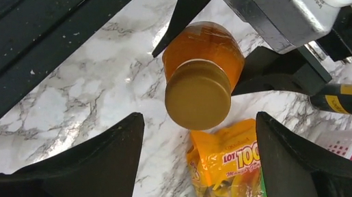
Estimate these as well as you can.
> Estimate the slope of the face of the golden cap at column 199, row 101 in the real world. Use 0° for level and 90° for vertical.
33 degrees
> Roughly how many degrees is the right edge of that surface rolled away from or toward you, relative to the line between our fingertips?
1 degree away
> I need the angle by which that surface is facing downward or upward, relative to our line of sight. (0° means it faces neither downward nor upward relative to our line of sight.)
30 degrees down
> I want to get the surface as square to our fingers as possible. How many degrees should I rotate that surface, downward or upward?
turn it 23 degrees down
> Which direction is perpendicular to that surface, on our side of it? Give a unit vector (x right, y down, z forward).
[-0.08, 0.49, -0.87]
